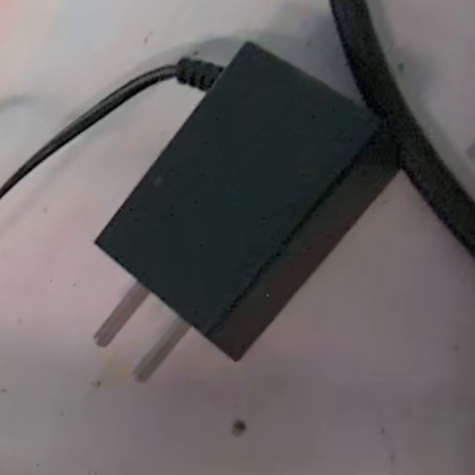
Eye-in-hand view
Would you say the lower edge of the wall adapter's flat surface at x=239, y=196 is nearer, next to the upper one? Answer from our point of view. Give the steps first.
Normal (right, down, forward): (-0.28, -0.33, -0.90)
Result: yes
